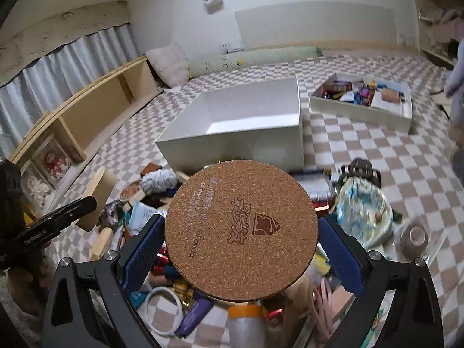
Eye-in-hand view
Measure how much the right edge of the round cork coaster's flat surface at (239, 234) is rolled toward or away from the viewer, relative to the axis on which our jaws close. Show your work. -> Normal (right, down, forward): [-0.05, -0.60, -0.80]
Line between the fingertips: [1.00, 0.00, -0.05]
Result: 0 degrees
